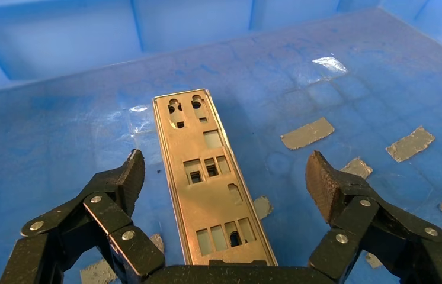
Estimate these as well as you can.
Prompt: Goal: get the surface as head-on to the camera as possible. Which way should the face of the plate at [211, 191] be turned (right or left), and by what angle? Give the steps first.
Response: Normal (right, down, forward): (0.07, -0.57, -0.82)
Result: Turn it left by 2°.

